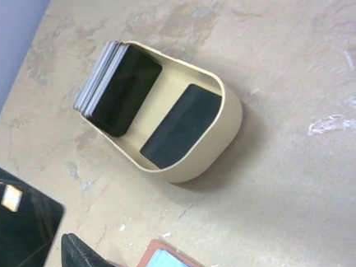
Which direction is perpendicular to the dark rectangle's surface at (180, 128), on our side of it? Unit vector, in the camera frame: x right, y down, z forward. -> x=-0.53, y=-0.39, z=-0.75
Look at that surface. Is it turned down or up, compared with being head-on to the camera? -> up
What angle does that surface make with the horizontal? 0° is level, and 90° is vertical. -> 1°
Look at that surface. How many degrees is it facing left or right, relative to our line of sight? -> left by 35°
